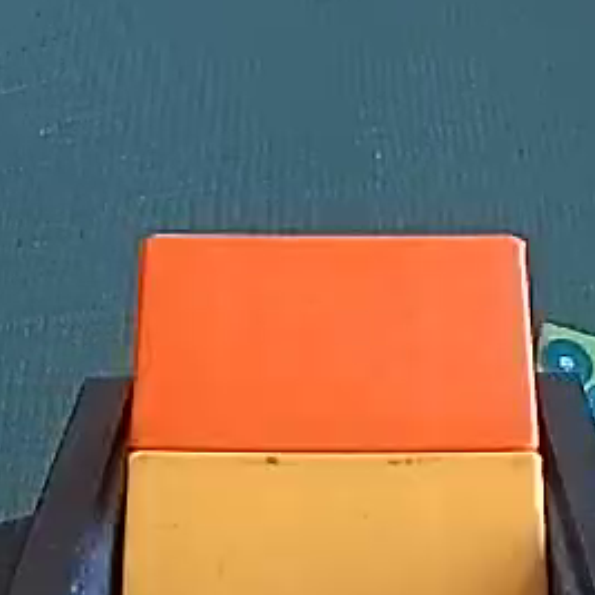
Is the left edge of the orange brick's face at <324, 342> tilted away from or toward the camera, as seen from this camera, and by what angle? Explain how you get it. Normal (right, down, forward): [-0.03, -0.50, -0.87]
Result: 1° away
